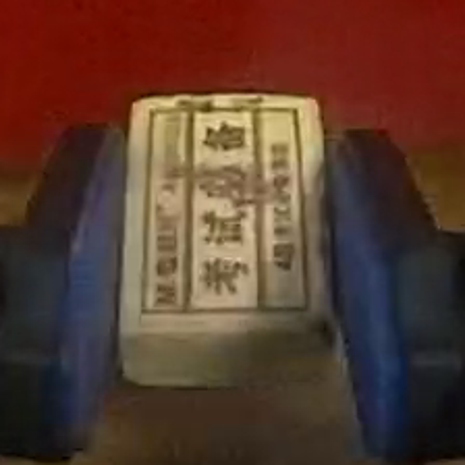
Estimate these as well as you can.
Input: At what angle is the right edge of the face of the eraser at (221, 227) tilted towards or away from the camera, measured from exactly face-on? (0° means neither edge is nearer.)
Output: towards by 2°
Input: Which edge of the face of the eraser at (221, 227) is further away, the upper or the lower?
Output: upper
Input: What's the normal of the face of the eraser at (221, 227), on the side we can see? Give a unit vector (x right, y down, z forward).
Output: [-0.02, -0.56, -0.83]
